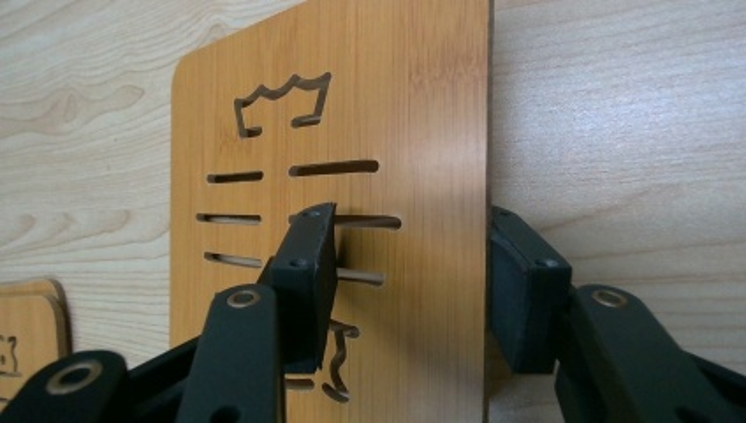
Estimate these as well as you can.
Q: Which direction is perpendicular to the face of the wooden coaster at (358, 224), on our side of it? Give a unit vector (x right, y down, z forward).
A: [-0.51, -0.03, -0.86]
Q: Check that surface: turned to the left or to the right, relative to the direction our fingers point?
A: Left
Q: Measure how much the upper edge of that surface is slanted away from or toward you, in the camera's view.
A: 0°
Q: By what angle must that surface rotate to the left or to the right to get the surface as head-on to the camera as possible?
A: Turn it right by 33°
